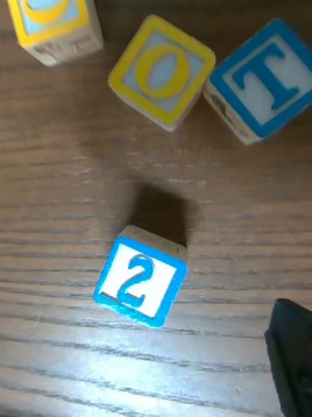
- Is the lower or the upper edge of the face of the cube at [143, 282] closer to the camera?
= Upper.
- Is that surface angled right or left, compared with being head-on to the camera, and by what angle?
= 7 degrees left.
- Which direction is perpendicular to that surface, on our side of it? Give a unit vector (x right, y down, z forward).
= x=-0.07, y=0.10, z=-0.99
